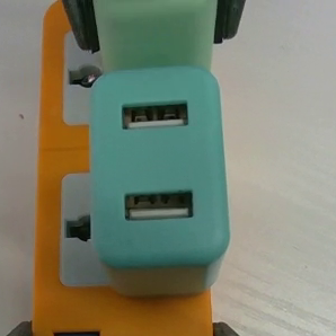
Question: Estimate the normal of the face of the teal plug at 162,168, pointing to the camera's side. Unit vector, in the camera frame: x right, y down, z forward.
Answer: (0.00, -0.38, -0.92)

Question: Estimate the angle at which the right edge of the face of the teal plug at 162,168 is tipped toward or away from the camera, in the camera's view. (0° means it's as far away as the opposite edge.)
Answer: 1° toward

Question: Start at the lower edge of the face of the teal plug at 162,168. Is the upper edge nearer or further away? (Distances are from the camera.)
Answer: further away

